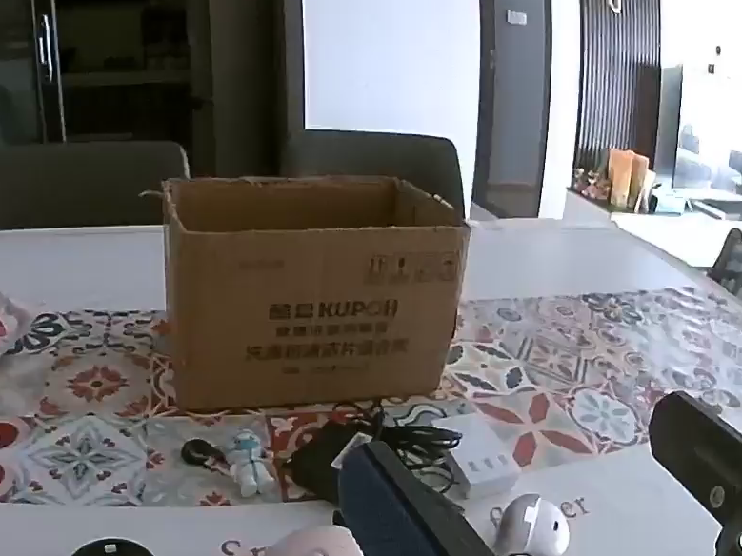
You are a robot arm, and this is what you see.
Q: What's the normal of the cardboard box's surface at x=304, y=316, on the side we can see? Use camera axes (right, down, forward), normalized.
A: (0.33, 0.40, -0.85)
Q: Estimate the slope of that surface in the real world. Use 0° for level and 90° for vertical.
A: 90°
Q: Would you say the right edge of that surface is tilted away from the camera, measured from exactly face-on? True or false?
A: True
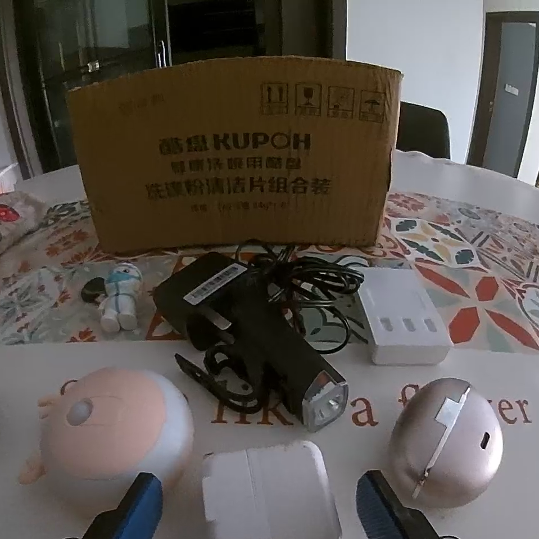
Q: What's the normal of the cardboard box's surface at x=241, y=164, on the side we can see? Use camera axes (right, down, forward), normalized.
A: (-0.02, 0.55, -0.83)
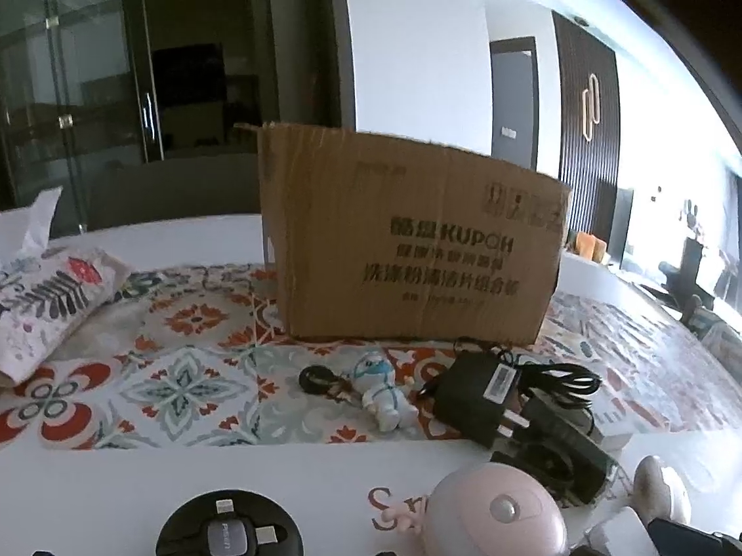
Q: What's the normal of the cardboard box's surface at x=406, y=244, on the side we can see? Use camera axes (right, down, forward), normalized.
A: (0.27, 0.36, -0.89)
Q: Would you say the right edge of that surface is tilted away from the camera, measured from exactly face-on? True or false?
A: True
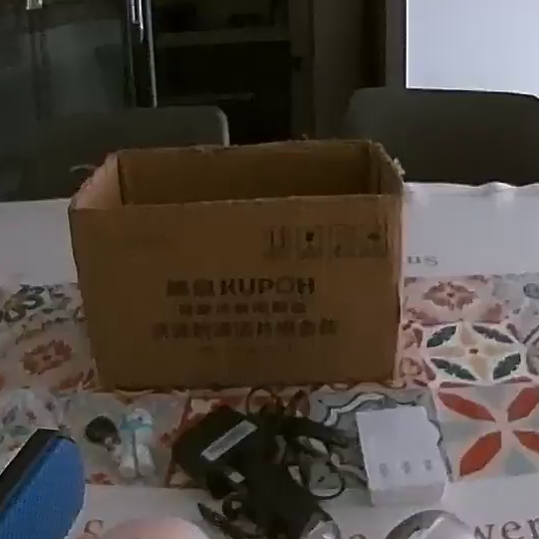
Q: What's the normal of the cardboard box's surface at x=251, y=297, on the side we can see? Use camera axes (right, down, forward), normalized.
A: (-0.06, 0.44, -0.89)
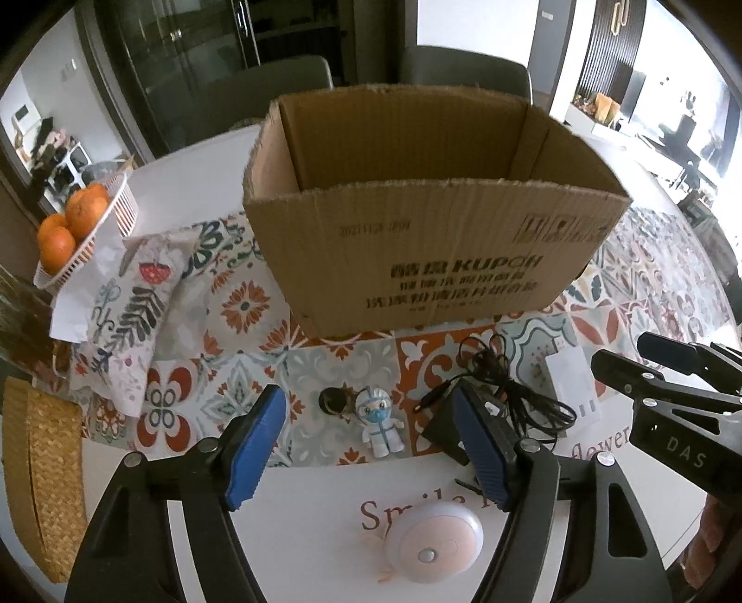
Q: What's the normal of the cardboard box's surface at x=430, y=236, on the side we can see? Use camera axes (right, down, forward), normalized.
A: (0.12, 0.87, -0.49)
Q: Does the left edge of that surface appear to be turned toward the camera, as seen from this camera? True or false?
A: True
